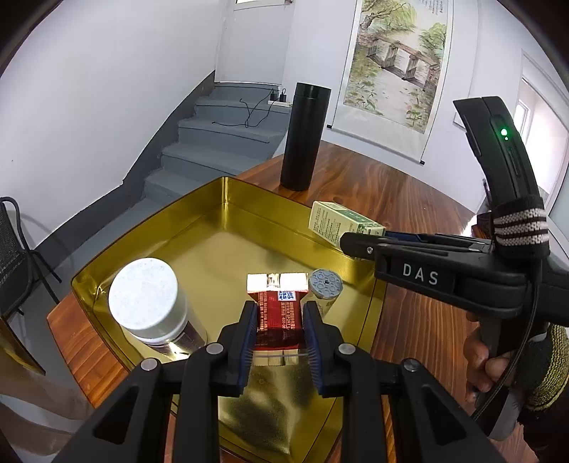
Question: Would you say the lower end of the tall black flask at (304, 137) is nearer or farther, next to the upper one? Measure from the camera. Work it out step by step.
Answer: Ends: lower (293, 190); upper (314, 85)
Axis, upper to lower (right, down, forward): [-0.16, 0.78, 0.60]
Result: farther

